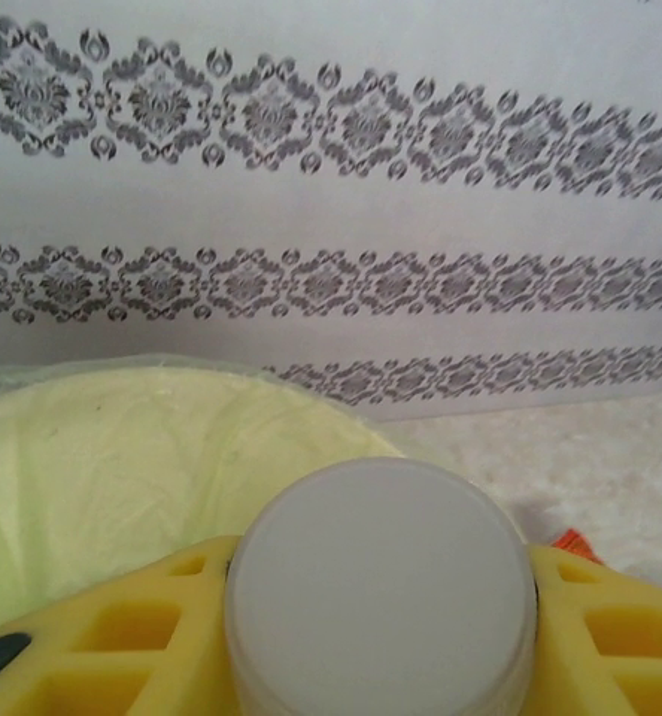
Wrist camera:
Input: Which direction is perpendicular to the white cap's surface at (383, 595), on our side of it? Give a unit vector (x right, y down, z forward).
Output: x=-0.04, y=-0.74, z=-0.68
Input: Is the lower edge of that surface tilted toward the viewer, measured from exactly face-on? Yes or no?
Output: yes
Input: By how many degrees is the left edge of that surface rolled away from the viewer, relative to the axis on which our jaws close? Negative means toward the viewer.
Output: -1
